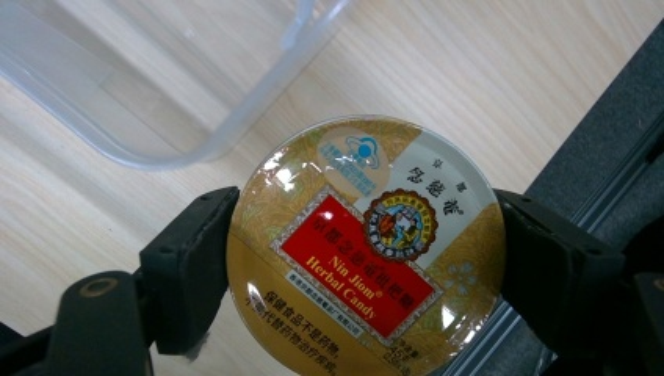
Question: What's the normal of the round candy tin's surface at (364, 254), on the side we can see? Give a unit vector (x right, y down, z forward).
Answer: [0.03, 0.10, -0.99]

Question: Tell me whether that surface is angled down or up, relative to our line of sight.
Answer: down

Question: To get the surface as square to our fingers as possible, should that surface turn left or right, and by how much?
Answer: turn it 2° left

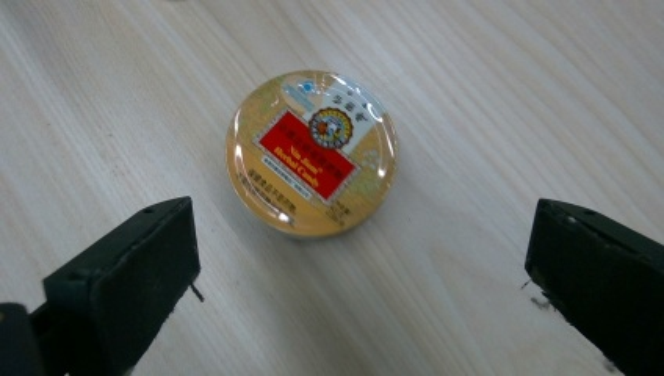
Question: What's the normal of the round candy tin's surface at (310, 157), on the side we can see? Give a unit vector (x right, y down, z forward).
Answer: [0.06, -0.18, -0.98]

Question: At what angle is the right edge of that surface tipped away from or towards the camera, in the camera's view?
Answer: 0°

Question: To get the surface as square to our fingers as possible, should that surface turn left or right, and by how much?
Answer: turn it 3° left

